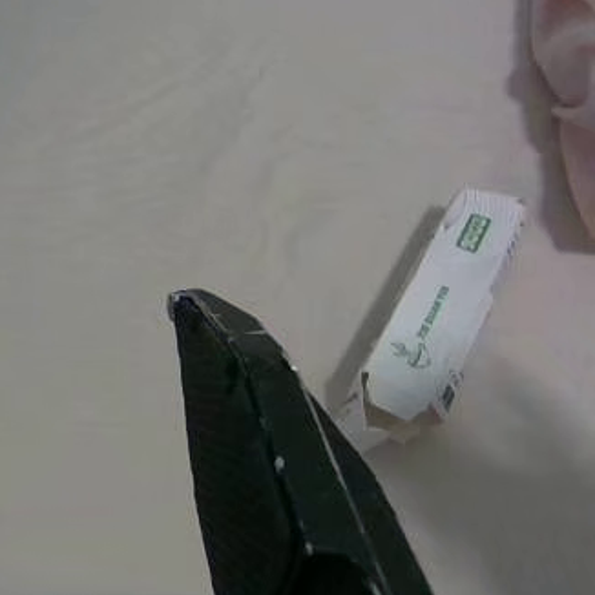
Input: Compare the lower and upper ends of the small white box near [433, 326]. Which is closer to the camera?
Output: Lower
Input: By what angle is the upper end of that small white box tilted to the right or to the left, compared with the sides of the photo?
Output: Right by 25°
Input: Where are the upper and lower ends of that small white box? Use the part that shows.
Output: [496, 192] and [371, 454]
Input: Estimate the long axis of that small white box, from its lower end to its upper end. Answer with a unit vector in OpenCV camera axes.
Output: (0.42, -0.76, 0.50)
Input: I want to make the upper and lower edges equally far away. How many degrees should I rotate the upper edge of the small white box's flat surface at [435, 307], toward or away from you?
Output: Turn it toward me by 31°
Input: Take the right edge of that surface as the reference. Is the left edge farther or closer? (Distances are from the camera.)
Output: Closer
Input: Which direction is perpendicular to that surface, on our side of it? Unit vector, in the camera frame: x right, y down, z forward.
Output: (0.15, -0.51, -0.85)
